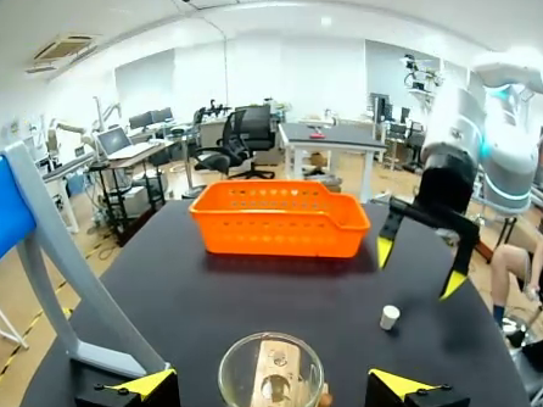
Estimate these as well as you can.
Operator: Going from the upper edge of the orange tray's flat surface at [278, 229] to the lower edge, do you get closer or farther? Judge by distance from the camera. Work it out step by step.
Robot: Normal (right, down, forward): (-0.09, 0.53, -0.84)
Result: Farther.
